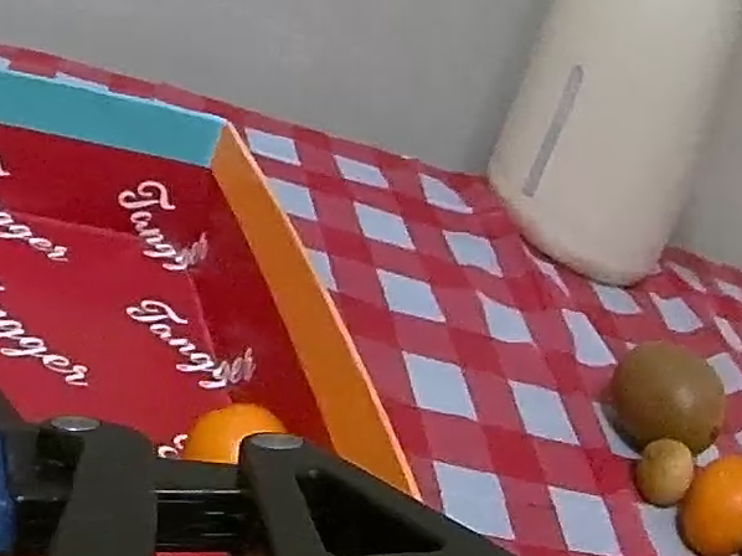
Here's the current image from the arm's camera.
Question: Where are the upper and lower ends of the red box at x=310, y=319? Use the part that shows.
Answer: x=216, y=133 and x=390, y=510

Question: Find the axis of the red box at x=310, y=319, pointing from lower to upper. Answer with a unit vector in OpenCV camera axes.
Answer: (-0.36, -0.56, 0.75)

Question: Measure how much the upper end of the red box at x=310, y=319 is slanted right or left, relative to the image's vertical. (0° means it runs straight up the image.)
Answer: left by 25 degrees

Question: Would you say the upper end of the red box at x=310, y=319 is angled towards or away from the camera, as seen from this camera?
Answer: away from the camera

